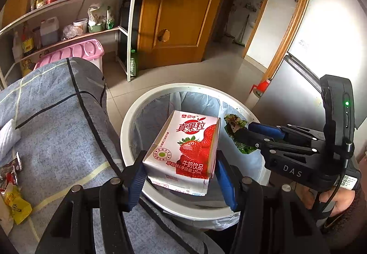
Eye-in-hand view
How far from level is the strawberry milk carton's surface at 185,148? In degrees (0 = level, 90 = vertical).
13 degrees
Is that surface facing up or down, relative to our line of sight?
Up
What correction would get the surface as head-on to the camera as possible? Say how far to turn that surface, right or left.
Turn it left by 2 degrees
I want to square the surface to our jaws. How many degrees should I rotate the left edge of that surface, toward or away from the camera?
0 degrees
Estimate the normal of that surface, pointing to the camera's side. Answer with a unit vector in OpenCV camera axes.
[0.02, -0.70, -0.71]
